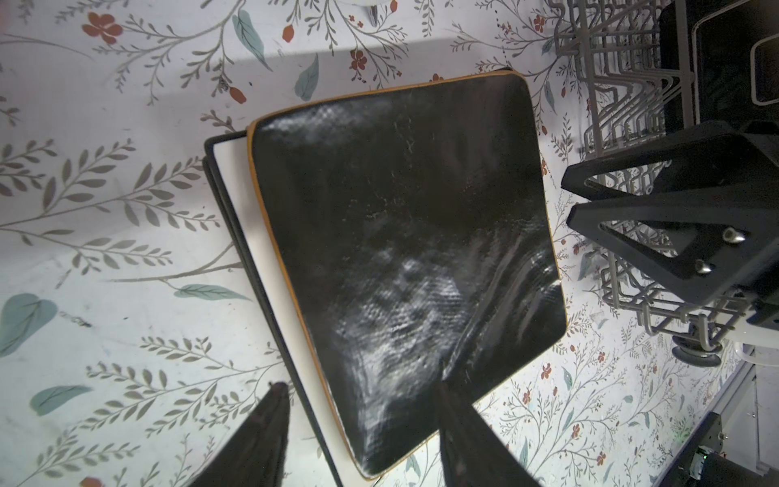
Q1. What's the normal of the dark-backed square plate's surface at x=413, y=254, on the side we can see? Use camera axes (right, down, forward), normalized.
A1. x=0.49, y=0.05, z=-0.87

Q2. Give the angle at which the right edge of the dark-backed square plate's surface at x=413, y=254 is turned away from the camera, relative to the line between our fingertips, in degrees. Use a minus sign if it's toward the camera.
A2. 24

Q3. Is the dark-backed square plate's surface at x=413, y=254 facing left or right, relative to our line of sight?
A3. Right.

